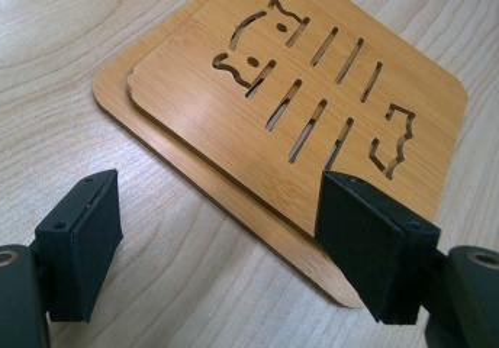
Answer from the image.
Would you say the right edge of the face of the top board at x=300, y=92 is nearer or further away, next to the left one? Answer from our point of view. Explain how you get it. Normal (right, down, forward): [0.40, -0.35, -0.85]
Result: further away
